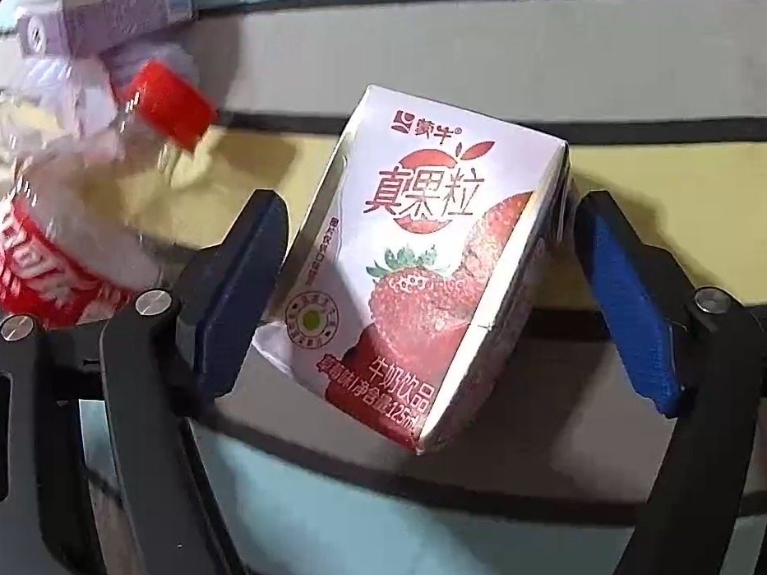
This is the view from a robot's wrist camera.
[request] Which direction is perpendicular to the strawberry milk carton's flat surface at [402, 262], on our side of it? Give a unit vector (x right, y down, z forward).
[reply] (-0.36, -0.09, -0.93)
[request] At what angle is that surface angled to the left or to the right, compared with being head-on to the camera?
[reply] Left by 19°.
